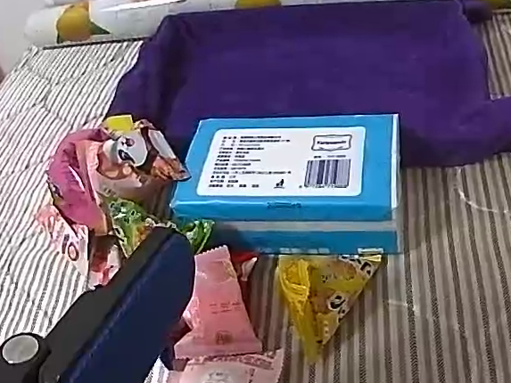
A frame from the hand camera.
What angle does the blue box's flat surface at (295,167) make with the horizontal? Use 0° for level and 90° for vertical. 2°.
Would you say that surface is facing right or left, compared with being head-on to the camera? Left.
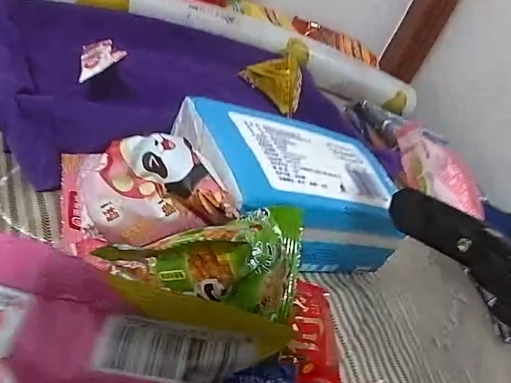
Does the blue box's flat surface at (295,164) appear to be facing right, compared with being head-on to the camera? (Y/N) Y
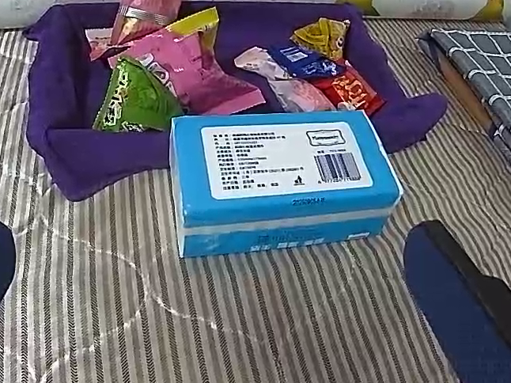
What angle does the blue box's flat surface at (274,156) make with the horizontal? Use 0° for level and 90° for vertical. 2°.
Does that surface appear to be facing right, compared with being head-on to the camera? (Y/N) Y
